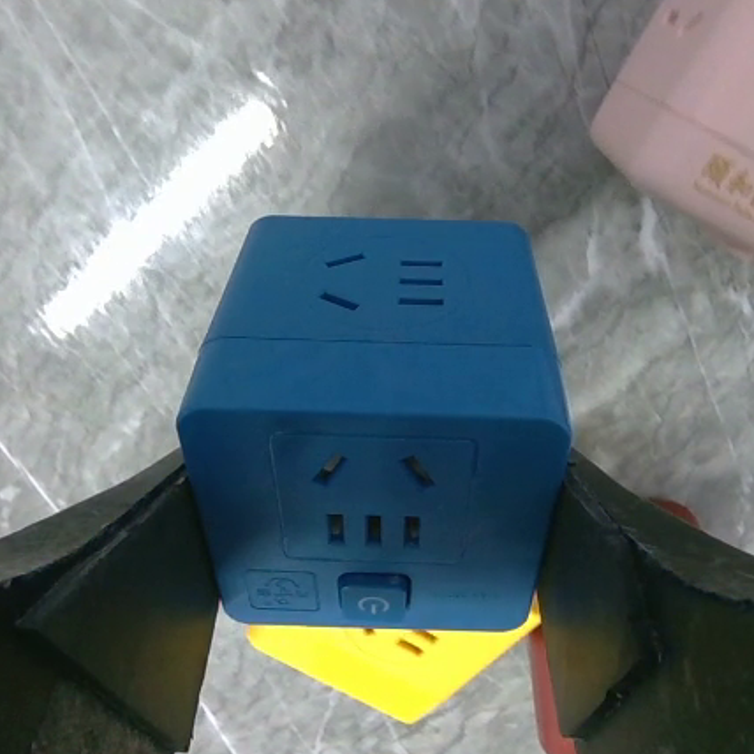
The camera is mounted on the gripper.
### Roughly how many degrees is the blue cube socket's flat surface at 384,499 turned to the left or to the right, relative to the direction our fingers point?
0°

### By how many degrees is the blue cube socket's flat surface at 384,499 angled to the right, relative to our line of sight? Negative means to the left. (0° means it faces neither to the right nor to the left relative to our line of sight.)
-3

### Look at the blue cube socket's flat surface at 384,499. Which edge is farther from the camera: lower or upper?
lower

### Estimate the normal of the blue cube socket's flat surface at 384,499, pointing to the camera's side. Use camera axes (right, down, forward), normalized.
(-0.04, 0.61, -0.79)

